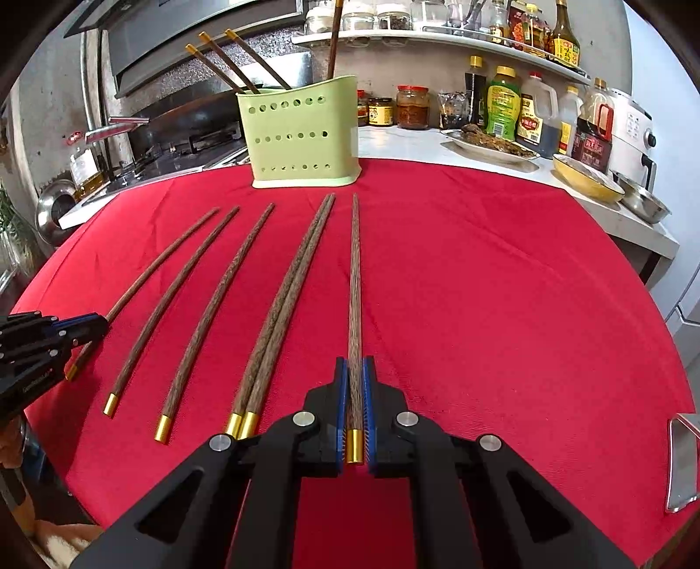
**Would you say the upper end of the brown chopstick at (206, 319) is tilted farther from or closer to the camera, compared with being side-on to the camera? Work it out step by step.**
Ends: upper (273, 203); lower (160, 442)
Axis, lower to upper (right, down, forward): x=0.06, y=-0.68, z=0.74
Result: farther from the camera

